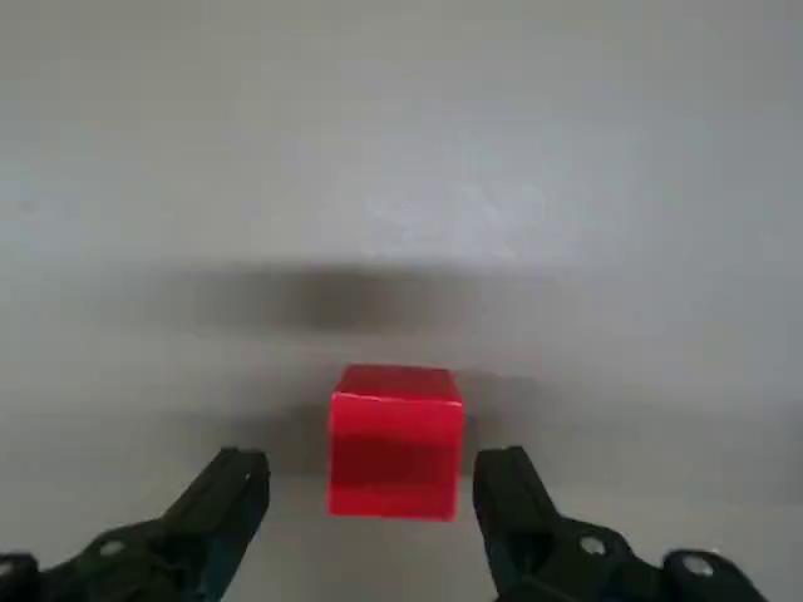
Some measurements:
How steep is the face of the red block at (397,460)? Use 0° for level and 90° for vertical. 2 deg
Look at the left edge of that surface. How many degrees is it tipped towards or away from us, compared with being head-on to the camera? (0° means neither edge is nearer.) 2 deg away
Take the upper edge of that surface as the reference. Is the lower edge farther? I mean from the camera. yes
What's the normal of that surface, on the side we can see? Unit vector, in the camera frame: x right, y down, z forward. (-0.02, 0.13, -0.99)
